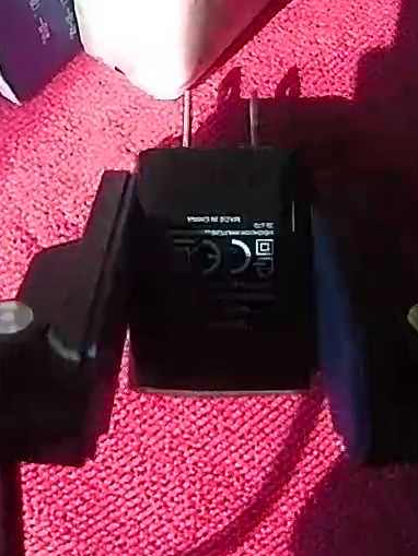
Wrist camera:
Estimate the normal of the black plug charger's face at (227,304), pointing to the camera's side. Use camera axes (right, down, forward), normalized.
x=-0.04, y=0.29, z=-0.96
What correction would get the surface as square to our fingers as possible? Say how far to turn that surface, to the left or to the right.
turn it 2 deg right
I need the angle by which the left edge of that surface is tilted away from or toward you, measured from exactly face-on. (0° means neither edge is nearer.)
1 deg away
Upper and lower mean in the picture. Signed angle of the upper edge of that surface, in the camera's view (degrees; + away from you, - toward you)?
-19
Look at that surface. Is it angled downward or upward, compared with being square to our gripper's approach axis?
up
